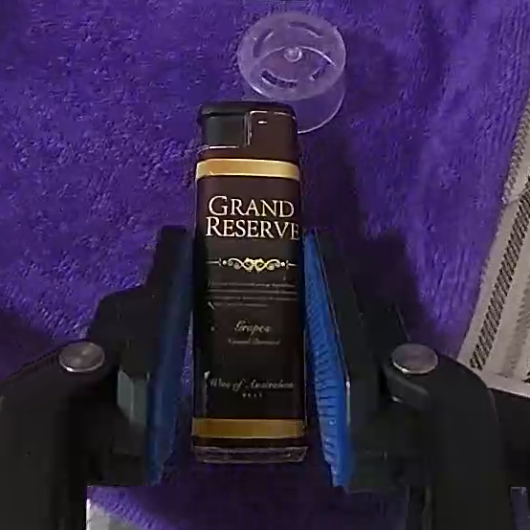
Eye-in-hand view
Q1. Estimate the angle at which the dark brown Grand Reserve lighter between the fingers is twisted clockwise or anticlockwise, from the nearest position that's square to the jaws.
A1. 0 degrees

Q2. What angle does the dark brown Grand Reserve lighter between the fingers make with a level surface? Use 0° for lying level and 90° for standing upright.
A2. 1 degree

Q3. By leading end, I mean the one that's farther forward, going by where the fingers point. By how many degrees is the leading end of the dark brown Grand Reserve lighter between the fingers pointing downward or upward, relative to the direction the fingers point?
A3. Up by 49 degrees

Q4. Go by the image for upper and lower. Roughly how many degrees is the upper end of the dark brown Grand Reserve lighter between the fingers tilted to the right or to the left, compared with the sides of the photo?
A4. 0 degrees

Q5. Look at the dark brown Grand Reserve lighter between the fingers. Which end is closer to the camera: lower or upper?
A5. Lower

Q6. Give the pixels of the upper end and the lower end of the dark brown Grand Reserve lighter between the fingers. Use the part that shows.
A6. (246, 102) and (248, 462)

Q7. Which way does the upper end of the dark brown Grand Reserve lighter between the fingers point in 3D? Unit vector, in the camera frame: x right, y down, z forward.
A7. x=-0.01, y=-0.98, z=0.18

